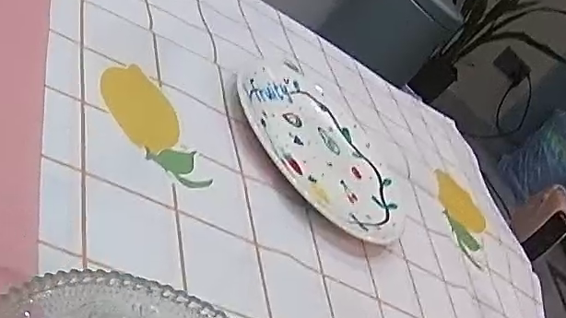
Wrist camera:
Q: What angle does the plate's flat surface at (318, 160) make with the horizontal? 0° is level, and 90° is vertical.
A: 1°
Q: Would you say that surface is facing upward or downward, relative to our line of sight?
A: upward
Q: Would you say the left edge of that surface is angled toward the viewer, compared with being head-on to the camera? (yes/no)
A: yes
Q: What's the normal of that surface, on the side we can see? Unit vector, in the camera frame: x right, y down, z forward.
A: x=0.65, y=-0.62, z=-0.44
